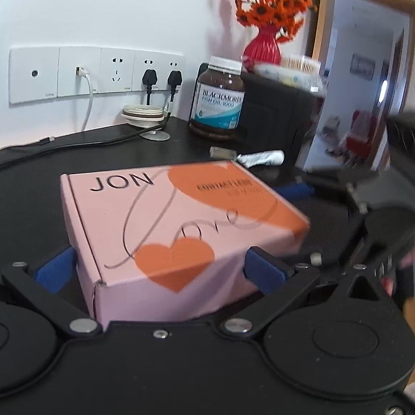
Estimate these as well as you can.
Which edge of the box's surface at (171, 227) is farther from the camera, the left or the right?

Right

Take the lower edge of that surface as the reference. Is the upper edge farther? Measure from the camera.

Yes

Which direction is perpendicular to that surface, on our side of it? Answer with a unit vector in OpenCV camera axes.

x=0.23, y=-0.81, z=-0.54

